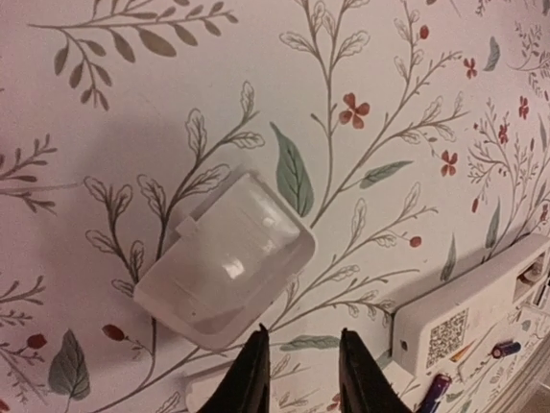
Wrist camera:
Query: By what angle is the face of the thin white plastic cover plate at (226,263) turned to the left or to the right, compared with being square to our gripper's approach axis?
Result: To the right by 29°
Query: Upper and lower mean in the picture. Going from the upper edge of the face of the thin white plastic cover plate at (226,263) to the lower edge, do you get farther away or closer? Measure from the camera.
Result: Farther away
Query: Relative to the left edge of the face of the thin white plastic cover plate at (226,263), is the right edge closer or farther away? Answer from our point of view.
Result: Farther away
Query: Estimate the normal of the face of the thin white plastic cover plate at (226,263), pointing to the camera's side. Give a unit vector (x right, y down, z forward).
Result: [0.38, 0.19, -0.91]
